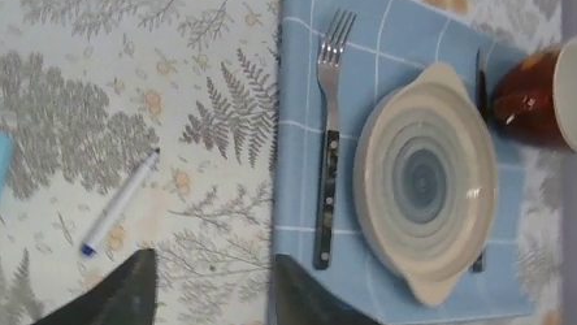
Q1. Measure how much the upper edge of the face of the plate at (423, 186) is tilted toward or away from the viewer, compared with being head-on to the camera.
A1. 3 degrees away

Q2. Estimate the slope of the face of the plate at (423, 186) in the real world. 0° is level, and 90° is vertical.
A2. 0 degrees

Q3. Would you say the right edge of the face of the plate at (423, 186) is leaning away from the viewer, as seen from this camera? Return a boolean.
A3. True

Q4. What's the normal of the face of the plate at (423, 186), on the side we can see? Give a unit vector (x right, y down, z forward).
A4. (0.61, -0.08, -0.79)

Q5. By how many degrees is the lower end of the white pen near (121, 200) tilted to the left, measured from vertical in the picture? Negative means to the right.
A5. 36

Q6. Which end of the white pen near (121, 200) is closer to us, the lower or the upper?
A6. Lower

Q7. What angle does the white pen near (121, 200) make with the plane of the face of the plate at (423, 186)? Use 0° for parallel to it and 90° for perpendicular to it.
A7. 1 degree

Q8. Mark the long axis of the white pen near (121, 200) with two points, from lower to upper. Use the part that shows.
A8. (82, 254) and (159, 149)

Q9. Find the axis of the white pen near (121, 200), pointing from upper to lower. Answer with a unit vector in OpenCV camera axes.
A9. (-0.48, 0.77, -0.42)

